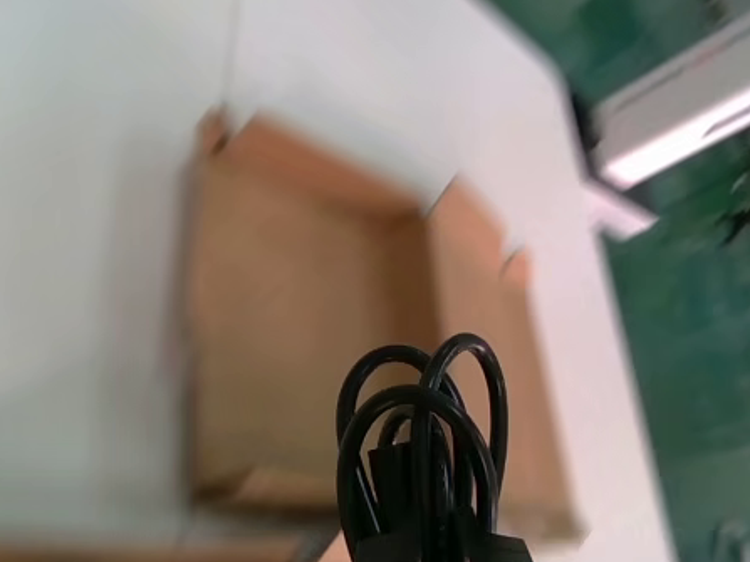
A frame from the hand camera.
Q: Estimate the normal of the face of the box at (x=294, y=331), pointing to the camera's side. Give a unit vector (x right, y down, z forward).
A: x=0.65, y=-0.38, z=-0.66
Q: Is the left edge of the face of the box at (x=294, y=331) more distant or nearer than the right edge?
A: nearer
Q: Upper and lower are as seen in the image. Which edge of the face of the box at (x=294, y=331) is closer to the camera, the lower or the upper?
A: the lower edge
